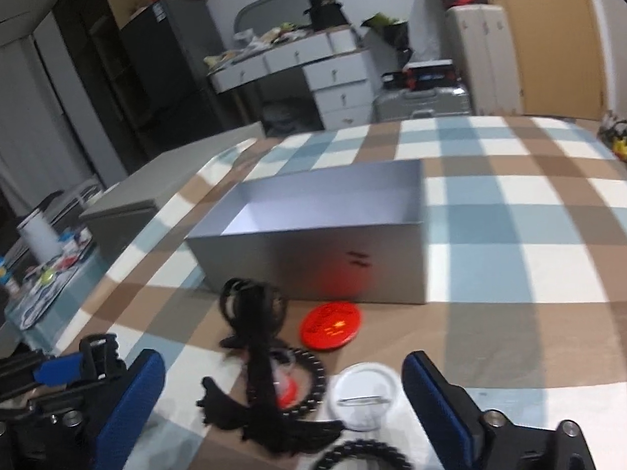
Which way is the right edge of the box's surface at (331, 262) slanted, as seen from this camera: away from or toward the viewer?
toward the viewer
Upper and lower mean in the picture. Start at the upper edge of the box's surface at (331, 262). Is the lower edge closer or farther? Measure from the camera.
farther
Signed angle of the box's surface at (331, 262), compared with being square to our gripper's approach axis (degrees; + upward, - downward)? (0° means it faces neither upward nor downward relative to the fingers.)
-30
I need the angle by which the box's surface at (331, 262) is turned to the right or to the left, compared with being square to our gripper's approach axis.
26° to the left
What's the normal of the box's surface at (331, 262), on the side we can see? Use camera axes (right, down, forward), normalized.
x=-0.32, y=0.58, z=-0.75
